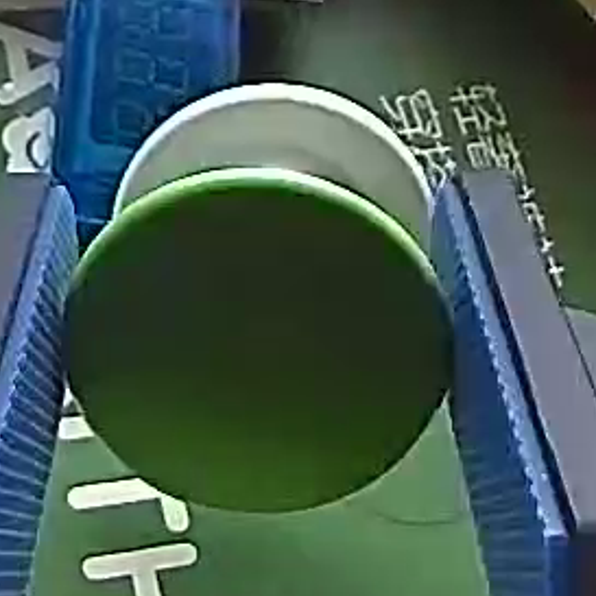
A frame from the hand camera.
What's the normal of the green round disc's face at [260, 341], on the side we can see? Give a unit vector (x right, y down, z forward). (-0.08, 0.50, -0.86)
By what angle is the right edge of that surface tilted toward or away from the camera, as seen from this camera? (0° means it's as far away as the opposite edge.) Toward by 7°
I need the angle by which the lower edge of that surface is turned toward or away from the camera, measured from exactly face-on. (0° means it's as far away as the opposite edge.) Away by 32°
